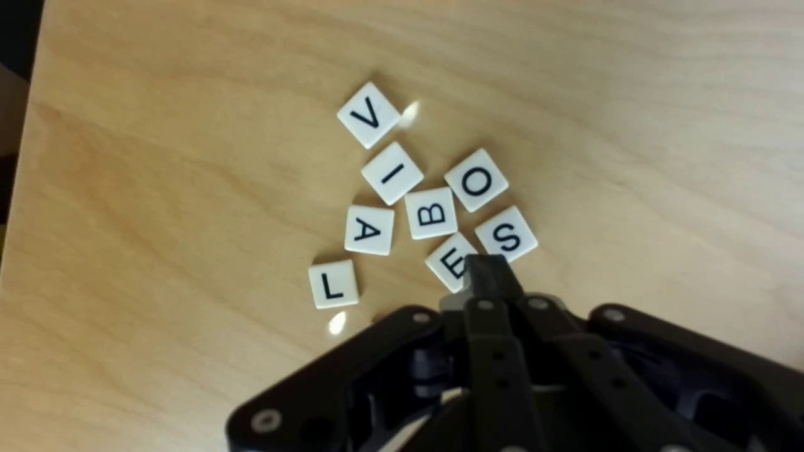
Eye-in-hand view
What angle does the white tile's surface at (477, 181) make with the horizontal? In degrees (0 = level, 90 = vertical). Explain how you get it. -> Normal (right, down, forward): [-0.10, 0.18, -0.98]
Up: [-0.09, 0.17, -0.98]
Result: 1°
